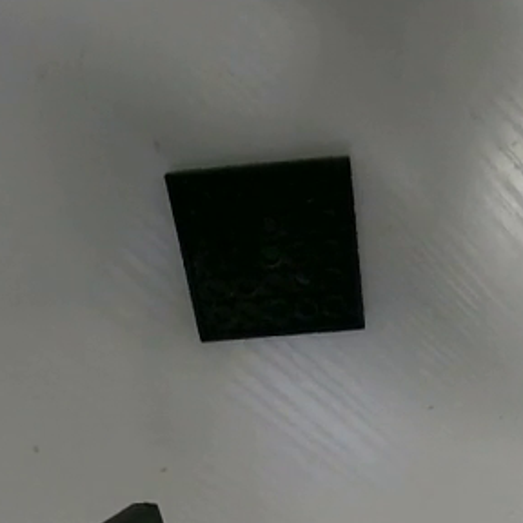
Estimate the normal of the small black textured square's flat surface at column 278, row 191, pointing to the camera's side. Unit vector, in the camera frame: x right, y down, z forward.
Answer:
(-0.13, 0.33, -0.94)
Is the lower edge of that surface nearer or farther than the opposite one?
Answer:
Farther
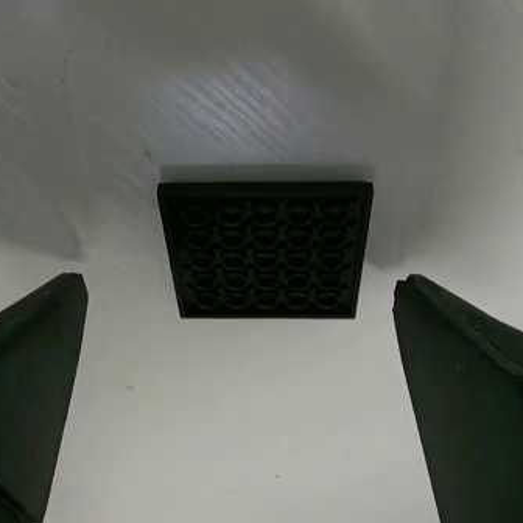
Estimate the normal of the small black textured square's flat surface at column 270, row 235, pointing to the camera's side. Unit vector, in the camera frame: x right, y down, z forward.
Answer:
(-0.01, 0.77, -0.64)
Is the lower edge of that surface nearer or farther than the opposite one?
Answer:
Farther
